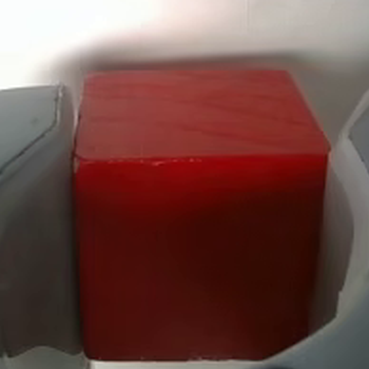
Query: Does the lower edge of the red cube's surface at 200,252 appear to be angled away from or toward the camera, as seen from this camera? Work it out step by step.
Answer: Normal (right, down, forward): [0.04, 0.48, -0.88]
Result: Away
